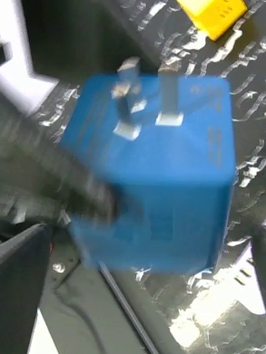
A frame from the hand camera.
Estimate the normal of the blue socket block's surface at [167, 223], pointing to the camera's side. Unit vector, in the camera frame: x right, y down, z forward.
[-0.12, 0.70, -0.70]

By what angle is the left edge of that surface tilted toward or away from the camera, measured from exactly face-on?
5 degrees away.

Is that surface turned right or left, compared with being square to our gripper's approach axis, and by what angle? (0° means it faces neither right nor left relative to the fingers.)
4 degrees left.

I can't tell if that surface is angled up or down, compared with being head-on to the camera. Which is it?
Down.

